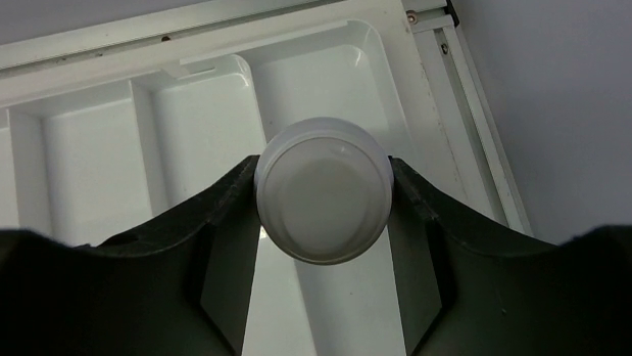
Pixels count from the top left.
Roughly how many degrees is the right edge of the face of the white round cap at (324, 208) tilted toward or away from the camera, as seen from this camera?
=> Toward the camera by 1°.
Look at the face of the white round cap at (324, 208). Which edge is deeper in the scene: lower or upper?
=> The lower edge.
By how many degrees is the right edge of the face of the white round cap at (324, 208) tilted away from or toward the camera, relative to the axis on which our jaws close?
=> 0°.
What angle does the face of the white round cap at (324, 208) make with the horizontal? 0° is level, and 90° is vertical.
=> 21°.
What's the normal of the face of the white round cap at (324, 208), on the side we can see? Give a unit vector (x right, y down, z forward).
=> [-0.03, 0.28, -0.96]
